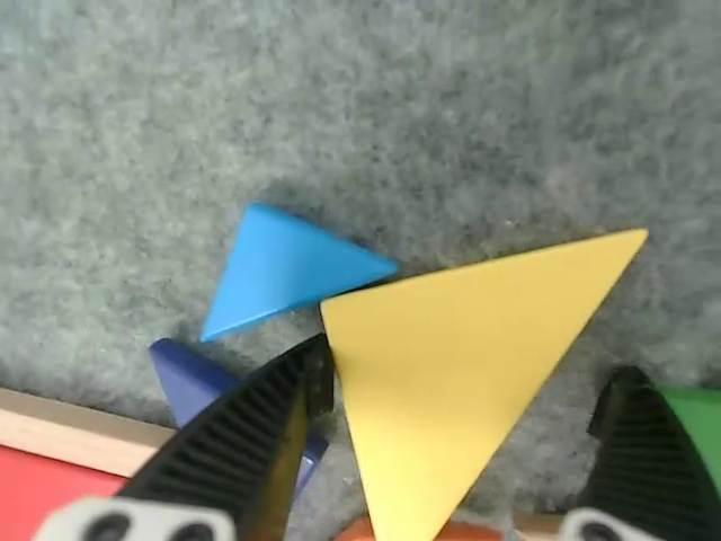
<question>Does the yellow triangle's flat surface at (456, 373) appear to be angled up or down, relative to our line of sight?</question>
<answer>Down</answer>
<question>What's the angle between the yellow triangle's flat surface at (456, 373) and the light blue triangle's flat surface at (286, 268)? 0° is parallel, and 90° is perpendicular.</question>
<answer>1 deg</answer>
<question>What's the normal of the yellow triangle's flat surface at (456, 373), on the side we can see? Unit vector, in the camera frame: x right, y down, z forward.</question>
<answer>[-0.16, 0.18, -0.97]</answer>
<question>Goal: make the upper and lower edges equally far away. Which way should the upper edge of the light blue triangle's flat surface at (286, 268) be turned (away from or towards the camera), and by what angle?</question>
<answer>Turn it 11 deg away from the camera</answer>
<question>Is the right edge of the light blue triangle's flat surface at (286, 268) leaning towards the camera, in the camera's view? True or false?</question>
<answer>True</answer>
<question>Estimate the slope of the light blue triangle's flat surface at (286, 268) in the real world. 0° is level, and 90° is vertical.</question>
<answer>2 deg</answer>
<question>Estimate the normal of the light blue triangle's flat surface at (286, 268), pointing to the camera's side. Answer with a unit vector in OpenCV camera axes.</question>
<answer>[-0.14, 0.18, -0.97]</answer>
